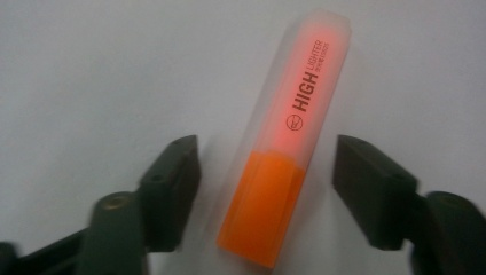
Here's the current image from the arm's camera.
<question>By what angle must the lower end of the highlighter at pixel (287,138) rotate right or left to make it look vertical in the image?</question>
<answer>Turn it 21° right.</answer>
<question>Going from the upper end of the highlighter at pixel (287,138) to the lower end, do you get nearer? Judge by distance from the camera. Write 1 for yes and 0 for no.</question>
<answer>1</answer>
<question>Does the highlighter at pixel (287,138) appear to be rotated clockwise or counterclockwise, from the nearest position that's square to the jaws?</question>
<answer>Clockwise.</answer>
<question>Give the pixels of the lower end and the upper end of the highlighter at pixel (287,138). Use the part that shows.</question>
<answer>(243,257) and (334,13)</answer>
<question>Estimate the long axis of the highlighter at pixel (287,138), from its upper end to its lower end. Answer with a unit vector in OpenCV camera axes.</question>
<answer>(-0.38, 0.91, -0.20)</answer>
